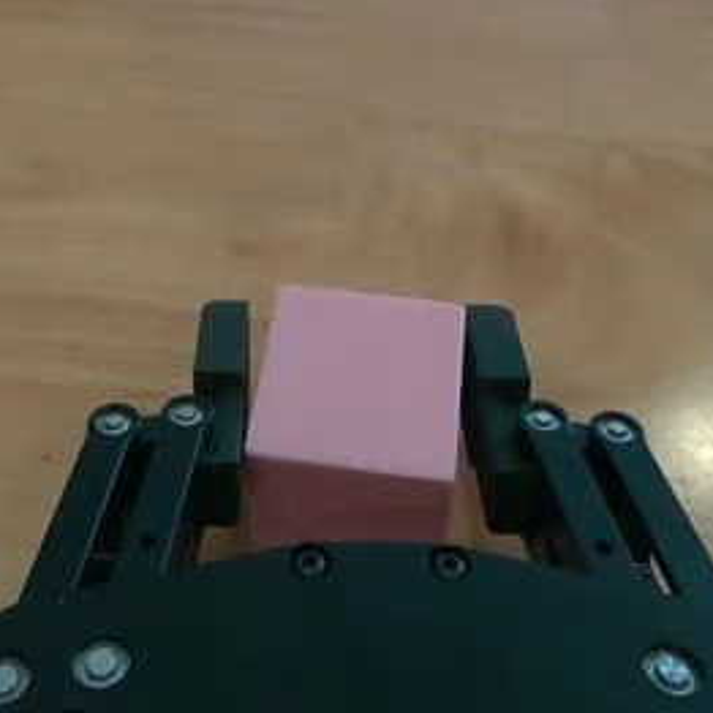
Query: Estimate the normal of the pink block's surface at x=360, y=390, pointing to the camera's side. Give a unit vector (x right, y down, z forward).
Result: (0.03, -0.65, -0.76)
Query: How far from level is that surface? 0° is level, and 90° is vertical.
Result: 5 deg
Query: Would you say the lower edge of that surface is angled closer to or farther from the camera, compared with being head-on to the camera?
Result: closer
